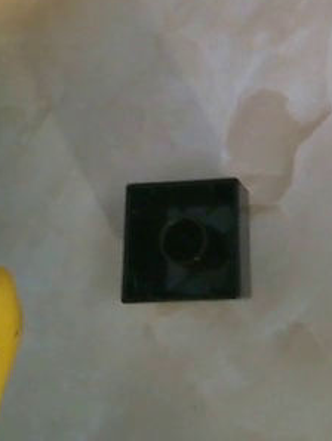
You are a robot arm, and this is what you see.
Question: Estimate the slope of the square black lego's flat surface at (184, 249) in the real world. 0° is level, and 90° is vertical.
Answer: 1°

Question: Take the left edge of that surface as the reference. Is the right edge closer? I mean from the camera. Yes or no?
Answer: Yes

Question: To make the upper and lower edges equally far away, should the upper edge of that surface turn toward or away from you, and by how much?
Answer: Turn it 6° toward me

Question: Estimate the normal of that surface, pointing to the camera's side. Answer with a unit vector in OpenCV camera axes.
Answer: [-0.29, -0.15, -0.95]

